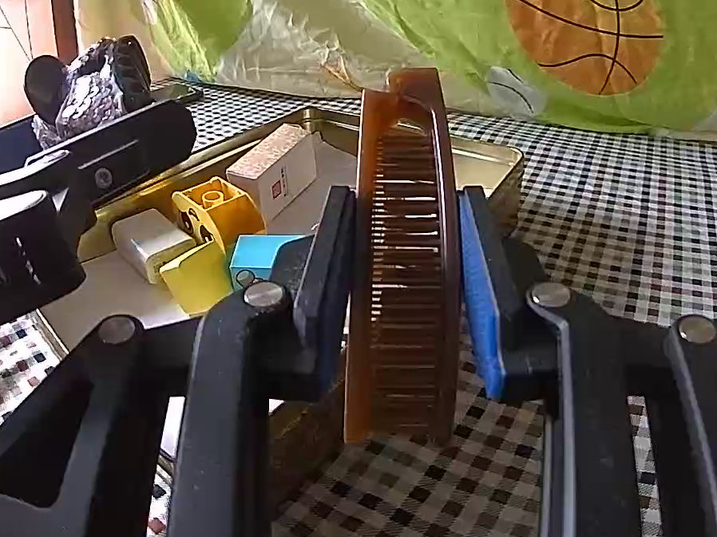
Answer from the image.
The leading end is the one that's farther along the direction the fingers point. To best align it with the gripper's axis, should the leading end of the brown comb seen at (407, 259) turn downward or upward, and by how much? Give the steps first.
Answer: Ends: upper (407, 68); lower (406, 446)
Axis, lower to upper (right, down, forward): x=0.04, y=-0.98, z=0.21
Fingers: x=0.08, y=-0.61, z=0.79
Result: Turn it 40° down.
